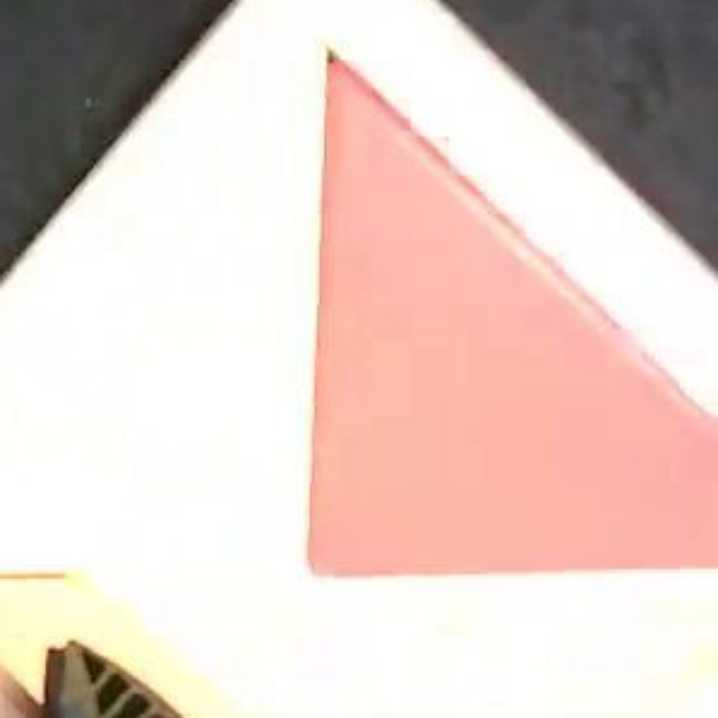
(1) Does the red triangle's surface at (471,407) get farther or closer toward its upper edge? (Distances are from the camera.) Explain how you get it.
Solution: Normal (right, down, forward): [0.23, 0.38, -0.90]
Result: Closer.
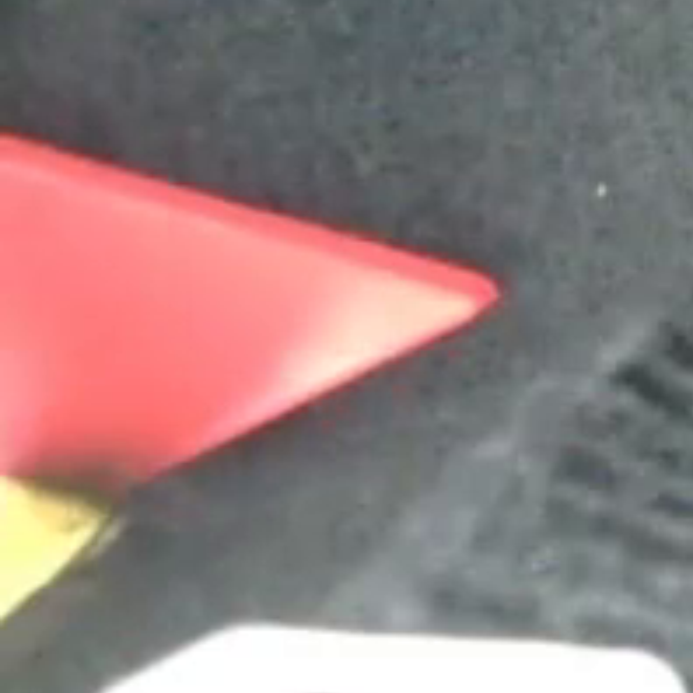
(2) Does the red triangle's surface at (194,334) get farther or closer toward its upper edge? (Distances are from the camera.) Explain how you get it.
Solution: Normal (right, down, forward): [-0.24, 0.27, -0.93]
Result: Closer.
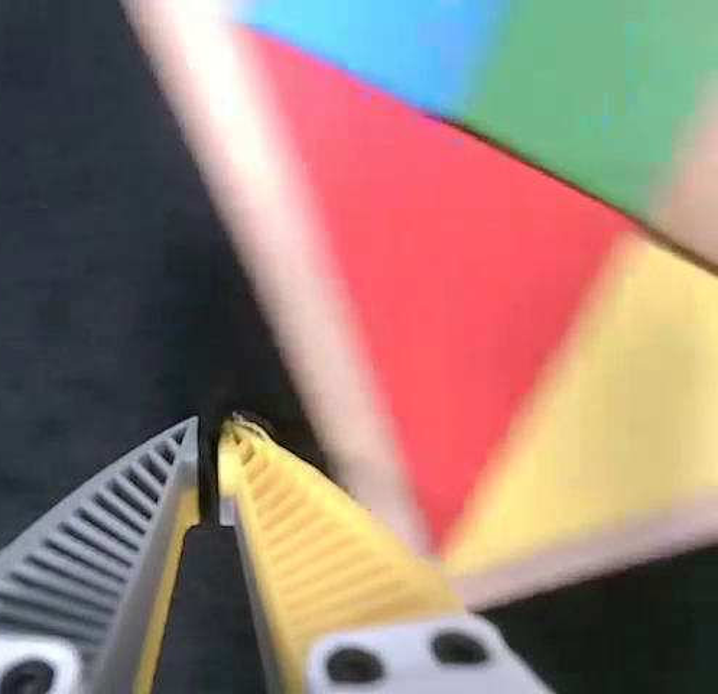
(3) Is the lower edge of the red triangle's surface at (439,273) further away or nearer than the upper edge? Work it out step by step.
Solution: Normal (right, down, forward): [0.17, 0.33, -0.93]
Result: Further away.
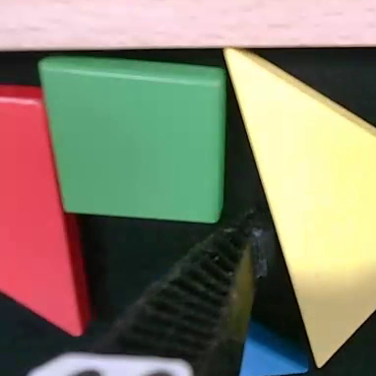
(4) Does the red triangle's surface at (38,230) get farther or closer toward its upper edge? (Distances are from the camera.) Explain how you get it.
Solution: Normal (right, down, forward): [-0.13, 0.52, -0.84]
Result: Closer.
